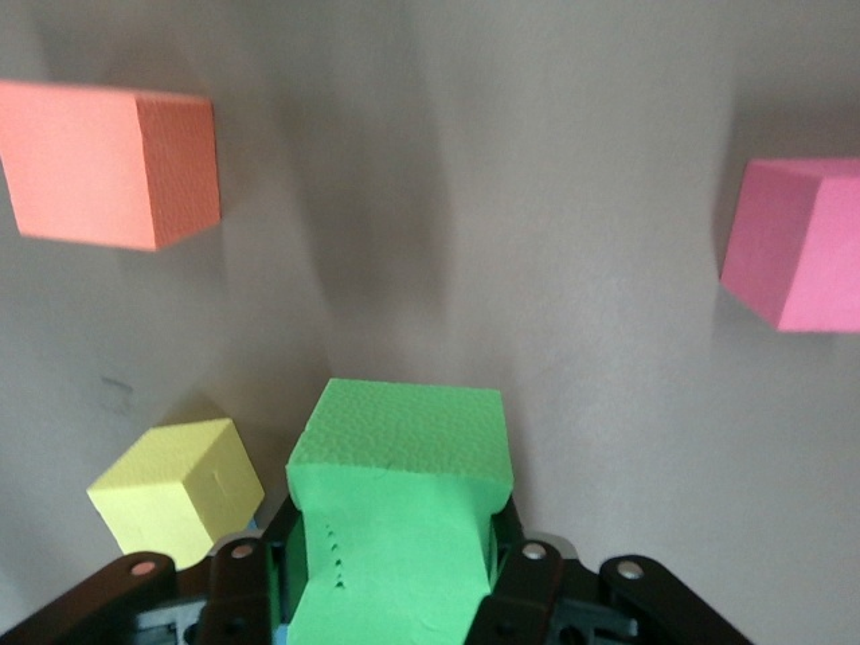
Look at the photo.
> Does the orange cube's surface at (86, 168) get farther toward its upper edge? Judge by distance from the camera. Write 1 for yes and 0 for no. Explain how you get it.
Normal (right, down, forward): (-0.10, 0.39, -0.92)
Result: 0
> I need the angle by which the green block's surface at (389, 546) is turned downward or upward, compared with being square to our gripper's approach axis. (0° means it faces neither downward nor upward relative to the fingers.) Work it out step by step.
Normal (right, down, forward): (-0.06, 0.28, -0.96)
Fingers: (0.01, -0.08, 1.00)
Result: down by 12°
